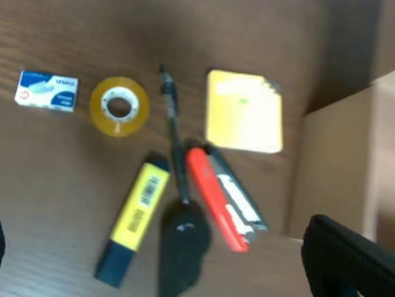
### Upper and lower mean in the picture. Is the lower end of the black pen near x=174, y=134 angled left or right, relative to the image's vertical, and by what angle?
Right by 8 degrees.

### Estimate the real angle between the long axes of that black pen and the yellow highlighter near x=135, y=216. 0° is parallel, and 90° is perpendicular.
33 degrees.

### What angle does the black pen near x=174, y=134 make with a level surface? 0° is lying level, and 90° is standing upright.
2 degrees.

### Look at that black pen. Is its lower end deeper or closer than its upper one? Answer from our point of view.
Closer.

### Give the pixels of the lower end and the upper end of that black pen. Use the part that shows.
x=184, y=204 and x=165, y=65

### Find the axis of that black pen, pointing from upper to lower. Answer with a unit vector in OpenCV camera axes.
(0.14, 0.99, -0.09)

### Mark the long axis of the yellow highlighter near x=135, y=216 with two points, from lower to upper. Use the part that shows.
x=105, y=282 and x=162, y=157

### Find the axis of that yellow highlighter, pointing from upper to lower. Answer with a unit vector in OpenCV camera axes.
(-0.38, 0.88, -0.28)

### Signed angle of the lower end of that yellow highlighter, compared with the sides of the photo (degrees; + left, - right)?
25

